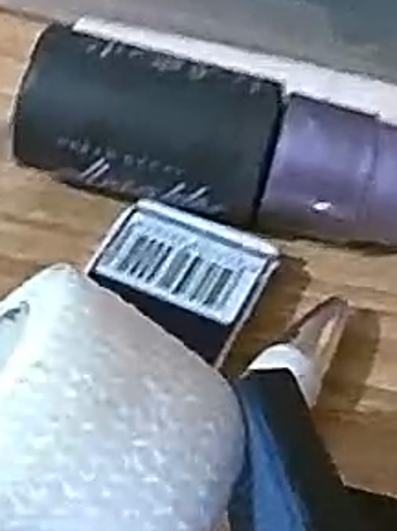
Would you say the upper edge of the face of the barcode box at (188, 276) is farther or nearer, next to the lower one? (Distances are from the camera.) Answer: farther
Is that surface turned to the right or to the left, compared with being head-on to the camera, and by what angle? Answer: right by 5°
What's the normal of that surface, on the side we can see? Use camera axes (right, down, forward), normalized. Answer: x=0.07, y=-0.64, z=-0.76
